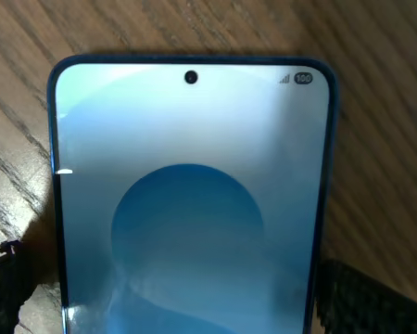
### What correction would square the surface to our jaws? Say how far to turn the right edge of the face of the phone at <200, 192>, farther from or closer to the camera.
0°

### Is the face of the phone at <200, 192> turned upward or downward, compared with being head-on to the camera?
Down

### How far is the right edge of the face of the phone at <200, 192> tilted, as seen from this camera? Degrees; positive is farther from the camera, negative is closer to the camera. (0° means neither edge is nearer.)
5

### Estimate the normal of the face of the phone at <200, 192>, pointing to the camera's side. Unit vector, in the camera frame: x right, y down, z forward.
x=0.12, y=0.17, z=-0.98

